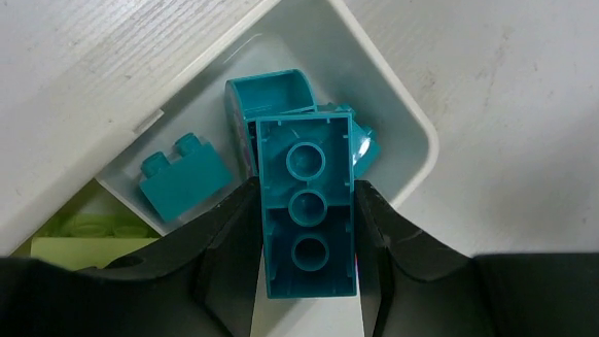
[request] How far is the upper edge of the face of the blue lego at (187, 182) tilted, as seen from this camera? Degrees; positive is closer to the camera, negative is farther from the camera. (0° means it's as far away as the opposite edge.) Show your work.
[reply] Normal (right, down, forward): x=0.29, y=0.13, z=-0.95
Result: 9
